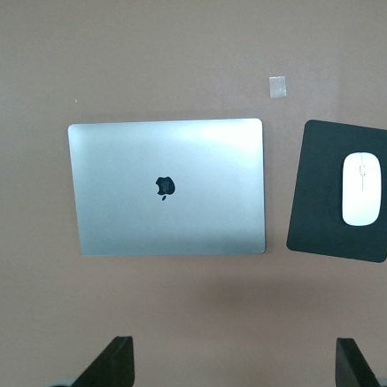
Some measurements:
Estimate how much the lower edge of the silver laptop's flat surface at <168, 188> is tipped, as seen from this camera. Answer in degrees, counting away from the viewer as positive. 5
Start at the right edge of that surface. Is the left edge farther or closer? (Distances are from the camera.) Farther.
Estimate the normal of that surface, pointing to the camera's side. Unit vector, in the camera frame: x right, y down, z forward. [-0.22, 0.10, -0.97]
